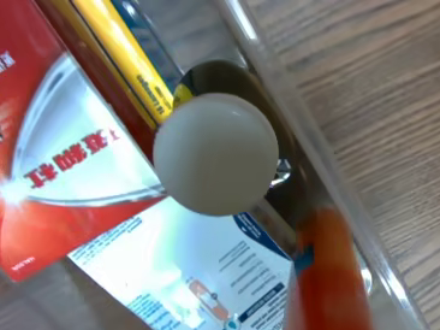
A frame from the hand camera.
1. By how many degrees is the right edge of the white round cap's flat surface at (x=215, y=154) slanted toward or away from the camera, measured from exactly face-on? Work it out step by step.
Normal (right, down, forward): x=-0.13, y=0.24, z=-0.96
Result: 8° toward
